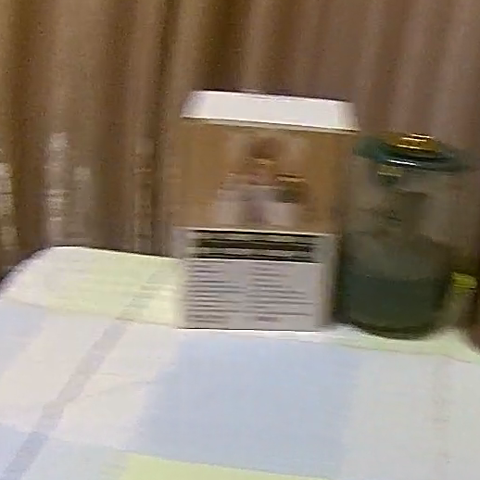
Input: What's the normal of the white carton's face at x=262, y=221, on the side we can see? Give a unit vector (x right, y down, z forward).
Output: [-0.03, 0.35, -0.93]
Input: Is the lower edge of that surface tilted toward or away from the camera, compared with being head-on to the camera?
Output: away
